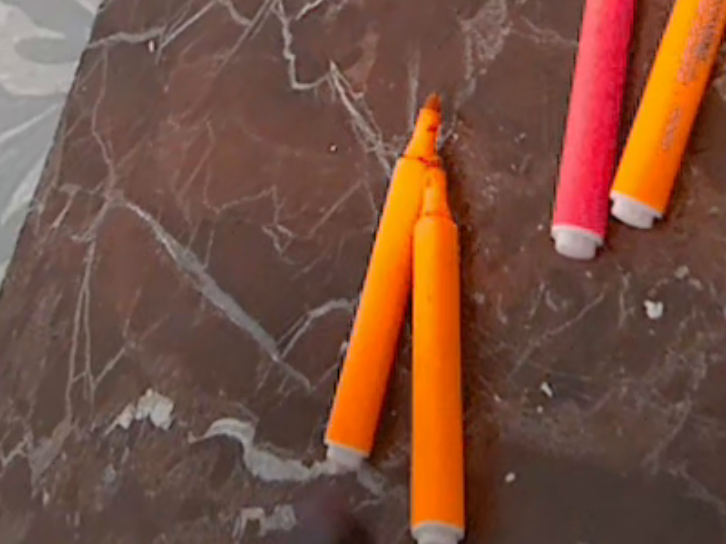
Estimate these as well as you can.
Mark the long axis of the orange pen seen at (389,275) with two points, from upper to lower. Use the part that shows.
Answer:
(430,97) and (345,464)
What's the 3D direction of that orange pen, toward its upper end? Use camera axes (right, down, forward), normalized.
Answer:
x=0.26, y=-0.95, z=0.16
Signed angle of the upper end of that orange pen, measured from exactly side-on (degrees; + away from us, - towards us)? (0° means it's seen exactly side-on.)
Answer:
10
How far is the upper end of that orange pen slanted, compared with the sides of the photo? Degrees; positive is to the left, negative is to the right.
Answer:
-13
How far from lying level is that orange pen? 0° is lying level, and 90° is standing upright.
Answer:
1 deg.
